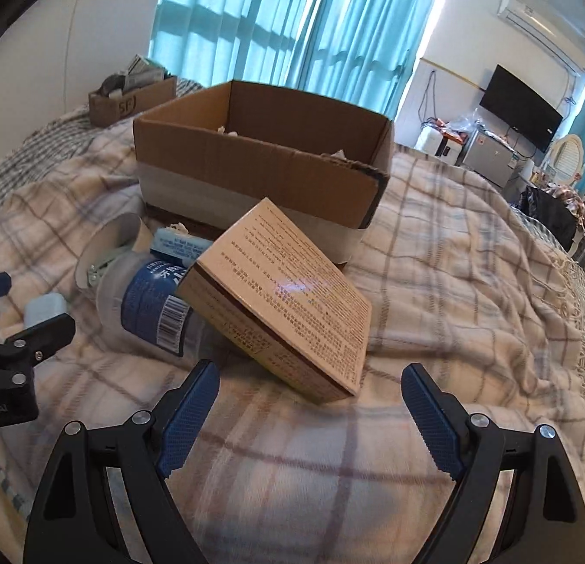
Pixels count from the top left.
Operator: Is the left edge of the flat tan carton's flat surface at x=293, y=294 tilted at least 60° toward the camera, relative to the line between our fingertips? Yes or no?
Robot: no
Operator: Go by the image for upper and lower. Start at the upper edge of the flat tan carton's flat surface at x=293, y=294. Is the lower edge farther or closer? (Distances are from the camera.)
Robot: closer
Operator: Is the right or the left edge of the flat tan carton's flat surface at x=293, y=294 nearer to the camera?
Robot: the left edge
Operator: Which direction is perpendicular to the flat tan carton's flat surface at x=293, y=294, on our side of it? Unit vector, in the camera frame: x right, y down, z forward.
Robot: x=0.62, y=-0.43, z=-0.65
